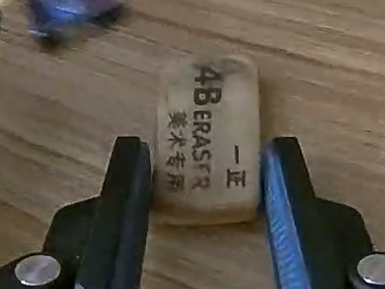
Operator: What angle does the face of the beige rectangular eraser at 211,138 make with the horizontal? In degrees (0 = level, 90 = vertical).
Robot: 7°
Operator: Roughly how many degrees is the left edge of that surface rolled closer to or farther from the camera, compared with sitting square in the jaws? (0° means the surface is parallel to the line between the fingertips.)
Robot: farther from the camera by 6°
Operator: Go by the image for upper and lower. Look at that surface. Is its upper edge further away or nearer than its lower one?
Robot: further away
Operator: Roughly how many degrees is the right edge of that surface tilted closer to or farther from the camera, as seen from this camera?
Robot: closer to the camera by 5°
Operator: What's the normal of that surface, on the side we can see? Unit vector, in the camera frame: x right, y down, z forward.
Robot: (-0.11, -0.35, -0.93)
